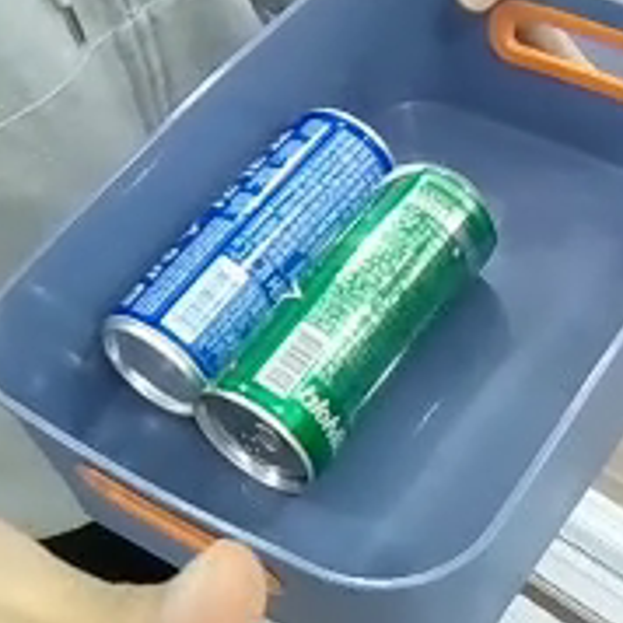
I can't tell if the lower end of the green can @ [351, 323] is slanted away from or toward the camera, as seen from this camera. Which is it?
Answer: Toward
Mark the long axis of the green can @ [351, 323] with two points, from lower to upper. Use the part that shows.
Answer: [235, 465] and [470, 184]
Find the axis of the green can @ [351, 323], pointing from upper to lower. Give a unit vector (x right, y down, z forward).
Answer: (-0.57, 0.68, -0.45)
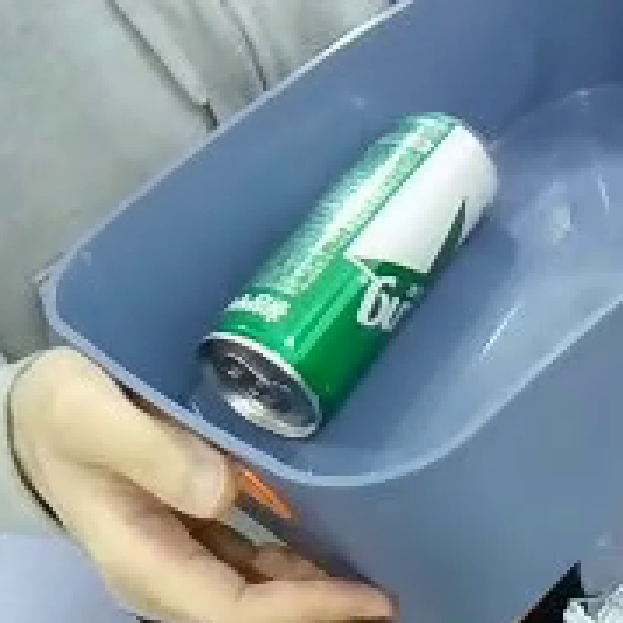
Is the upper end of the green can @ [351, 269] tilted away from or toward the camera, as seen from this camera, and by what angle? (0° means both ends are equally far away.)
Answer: Away by 30°
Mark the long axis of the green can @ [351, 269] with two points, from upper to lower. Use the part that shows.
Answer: [467, 125] and [241, 417]
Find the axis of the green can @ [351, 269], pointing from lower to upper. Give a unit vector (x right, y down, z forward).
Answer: (0.53, -0.72, 0.44)
